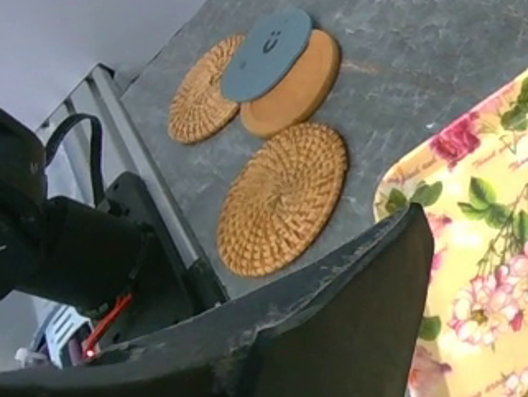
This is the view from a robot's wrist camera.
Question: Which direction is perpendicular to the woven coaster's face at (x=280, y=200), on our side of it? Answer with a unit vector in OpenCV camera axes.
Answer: (-0.74, -0.42, -0.53)

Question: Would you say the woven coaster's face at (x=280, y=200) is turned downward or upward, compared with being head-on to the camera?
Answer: up

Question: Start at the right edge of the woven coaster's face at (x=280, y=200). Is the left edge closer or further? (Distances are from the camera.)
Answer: further

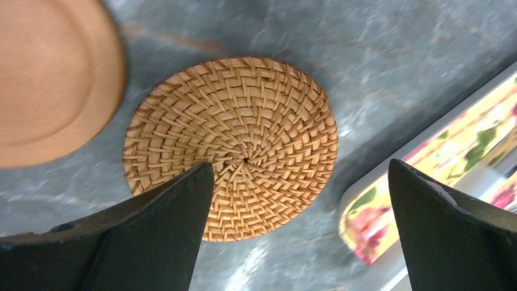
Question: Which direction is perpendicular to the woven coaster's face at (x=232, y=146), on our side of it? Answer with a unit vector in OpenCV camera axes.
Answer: (0.18, 0.47, -0.87)

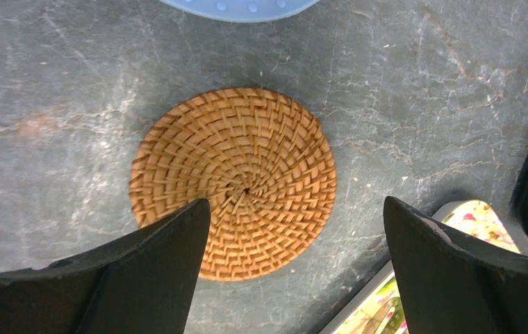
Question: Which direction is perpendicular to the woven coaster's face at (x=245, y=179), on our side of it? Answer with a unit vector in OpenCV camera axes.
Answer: (0.18, 0.26, -0.95)

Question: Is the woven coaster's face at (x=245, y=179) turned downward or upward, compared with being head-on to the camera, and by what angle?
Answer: down by 18 degrees

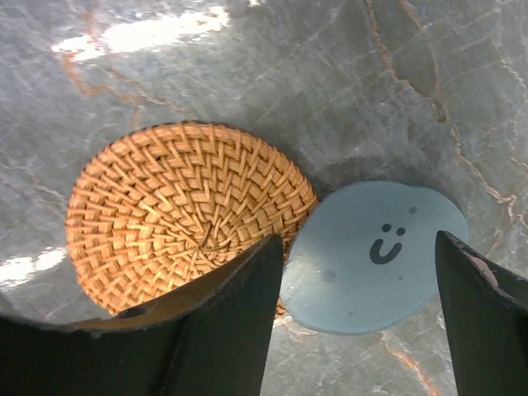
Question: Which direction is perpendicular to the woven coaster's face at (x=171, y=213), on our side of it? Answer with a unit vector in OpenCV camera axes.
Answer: (-0.06, 0.31, -0.95)

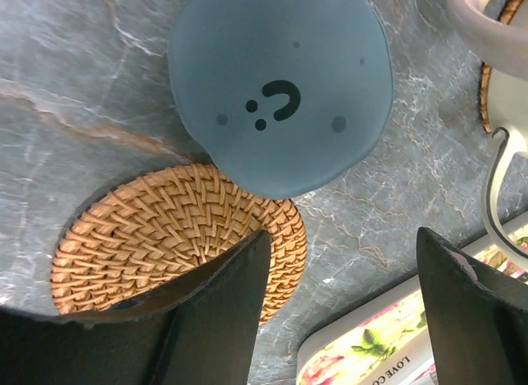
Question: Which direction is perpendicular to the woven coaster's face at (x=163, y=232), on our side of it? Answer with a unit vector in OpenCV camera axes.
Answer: (0.26, 0.30, -0.92)

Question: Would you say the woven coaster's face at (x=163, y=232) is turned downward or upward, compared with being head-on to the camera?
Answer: down

